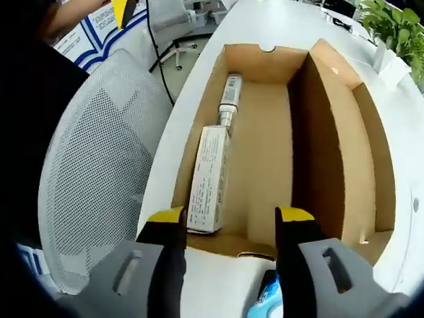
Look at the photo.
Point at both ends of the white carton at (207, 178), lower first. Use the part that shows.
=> (202, 232) and (215, 125)
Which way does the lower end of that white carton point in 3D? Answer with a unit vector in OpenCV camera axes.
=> x=-0.12, y=0.94, z=-0.32
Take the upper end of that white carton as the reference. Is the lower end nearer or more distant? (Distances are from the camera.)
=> nearer
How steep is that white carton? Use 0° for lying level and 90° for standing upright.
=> 2 deg
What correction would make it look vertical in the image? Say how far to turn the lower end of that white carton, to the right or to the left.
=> turn it 7 deg right
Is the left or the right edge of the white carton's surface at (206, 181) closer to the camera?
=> right
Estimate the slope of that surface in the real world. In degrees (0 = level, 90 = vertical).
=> 2 deg
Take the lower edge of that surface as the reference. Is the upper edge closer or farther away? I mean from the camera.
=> farther away
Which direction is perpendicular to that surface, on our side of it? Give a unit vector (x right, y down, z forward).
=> x=-0.18, y=-0.35, z=-0.92
